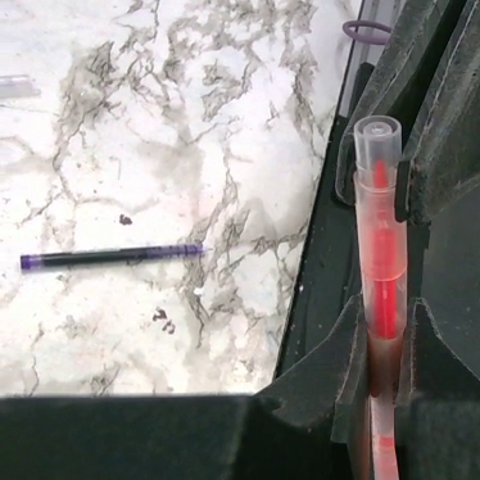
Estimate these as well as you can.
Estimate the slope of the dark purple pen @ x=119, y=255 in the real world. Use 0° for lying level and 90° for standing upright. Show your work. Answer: Ends: left x=20, y=262; right x=203, y=249
Axis, right to left (right, down, forward): x=-0.96, y=0.07, z=-0.29
Up: x=0.26, y=-0.40, z=-0.88
Result: 1°
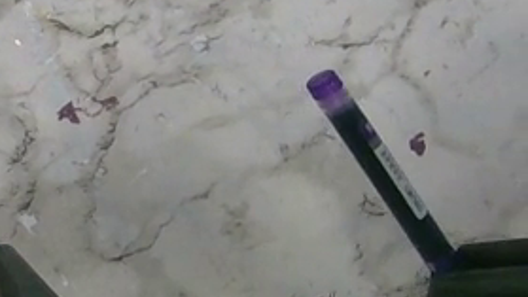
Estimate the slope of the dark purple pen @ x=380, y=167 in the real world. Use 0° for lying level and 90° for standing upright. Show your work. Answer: Ends: upper x=318, y=73; lower x=447, y=269
Axis, lower to upper (right, down, forward): x=-0.49, y=-0.77, z=-0.41
Up: x=0.50, y=-0.01, z=-0.86
Result: 7°
